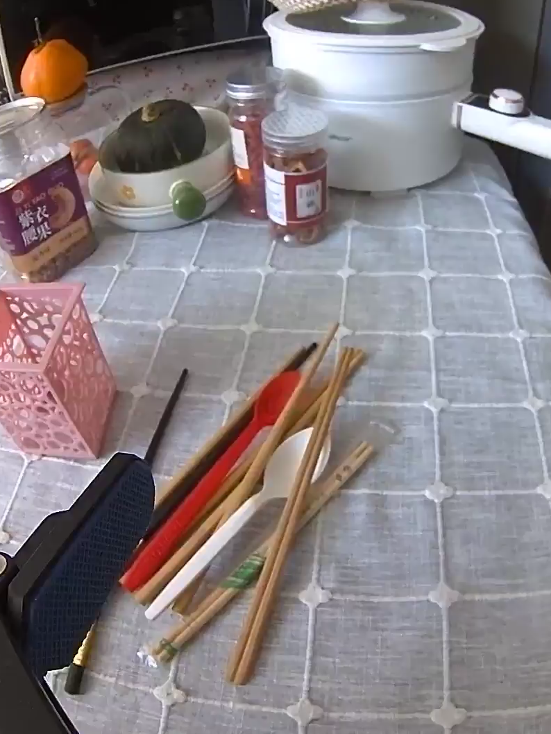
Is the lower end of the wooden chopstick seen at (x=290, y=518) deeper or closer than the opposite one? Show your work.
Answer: Ends: lower (x=235, y=683); upper (x=348, y=349)
Axis, upper to lower (right, down, forward): [-0.34, 0.78, -0.53]
Result: closer
